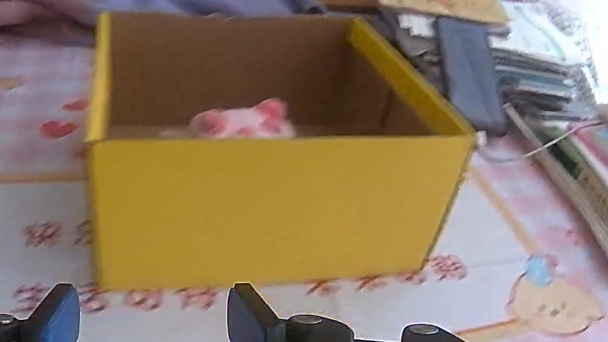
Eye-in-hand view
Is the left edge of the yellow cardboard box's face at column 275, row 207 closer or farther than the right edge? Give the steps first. Normal (right, down, forward): [0.27, 0.60, -0.75]
Result: Closer
